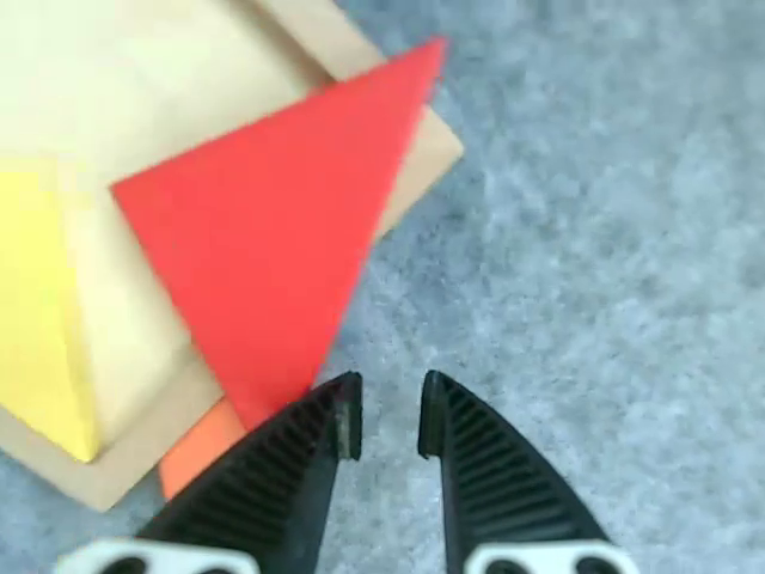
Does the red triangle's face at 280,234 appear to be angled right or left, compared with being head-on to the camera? Left
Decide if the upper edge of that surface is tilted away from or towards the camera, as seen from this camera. Towards
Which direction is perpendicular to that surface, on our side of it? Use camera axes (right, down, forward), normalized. [-0.12, 0.35, -0.93]
